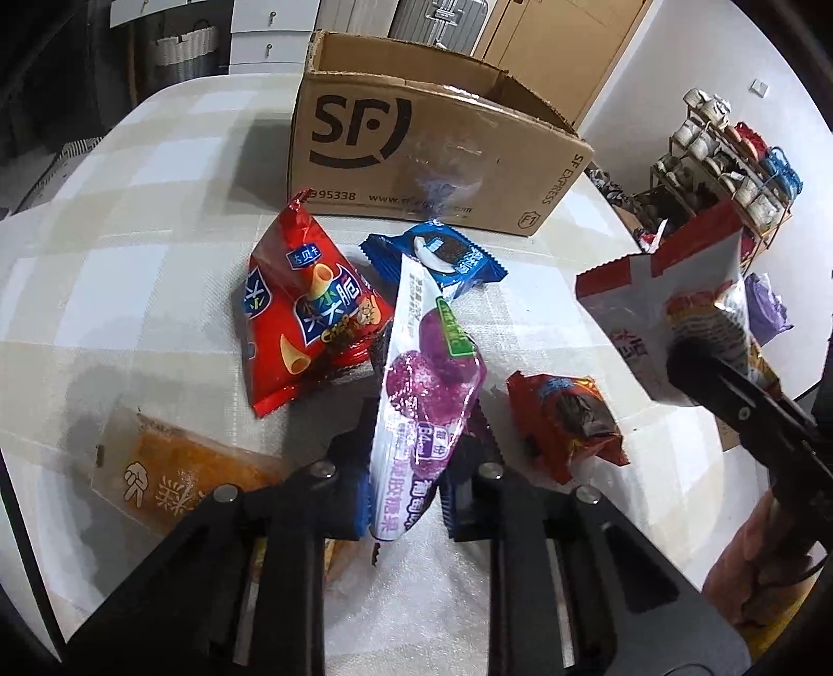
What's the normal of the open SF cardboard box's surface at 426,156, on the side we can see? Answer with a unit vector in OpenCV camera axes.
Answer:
x=0.16, y=0.87, z=-0.46
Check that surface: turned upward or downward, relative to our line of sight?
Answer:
Downward.
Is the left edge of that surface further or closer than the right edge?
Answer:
Closer.
